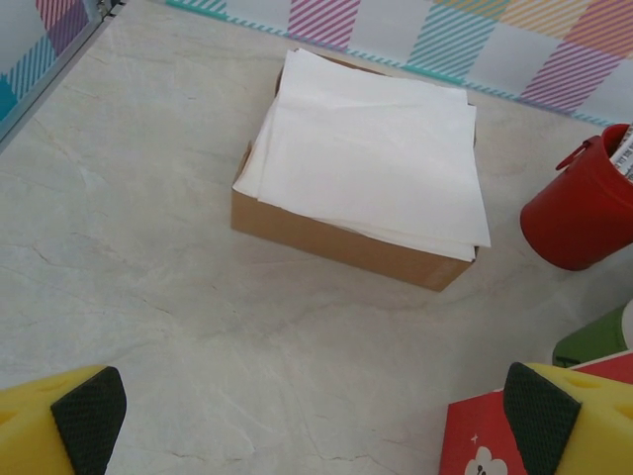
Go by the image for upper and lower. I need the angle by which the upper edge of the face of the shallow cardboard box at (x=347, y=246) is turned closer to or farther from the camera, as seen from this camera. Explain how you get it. Normal (right, down, forward): x=-0.22, y=0.82, z=-0.53
Result: 57° closer
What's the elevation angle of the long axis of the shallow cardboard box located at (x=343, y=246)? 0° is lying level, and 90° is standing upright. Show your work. Ends: right (x=465, y=284); left (x=226, y=210)
Axis, left to right (right, down, forward): x=0.95, y=0.30, z=0.05
Up: x=0.19, y=-0.51, z=-0.84
Result: 1°
